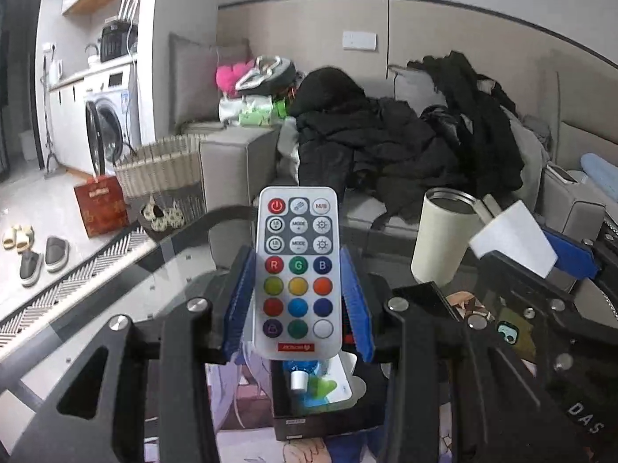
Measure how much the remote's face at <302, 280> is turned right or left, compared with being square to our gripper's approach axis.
Left by 1 degree
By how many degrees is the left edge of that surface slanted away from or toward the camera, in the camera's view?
Toward the camera by 1 degree
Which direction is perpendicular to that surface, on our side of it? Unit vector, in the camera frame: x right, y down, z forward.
[0.03, -0.27, -0.96]
